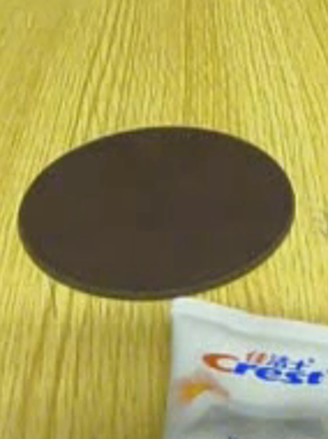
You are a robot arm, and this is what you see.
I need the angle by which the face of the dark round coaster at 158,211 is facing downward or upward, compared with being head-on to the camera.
up by 49°
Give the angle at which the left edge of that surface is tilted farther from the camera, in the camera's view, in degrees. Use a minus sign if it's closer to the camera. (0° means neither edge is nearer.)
7
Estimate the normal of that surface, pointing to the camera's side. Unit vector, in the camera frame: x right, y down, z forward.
[-0.08, -0.74, -0.66]
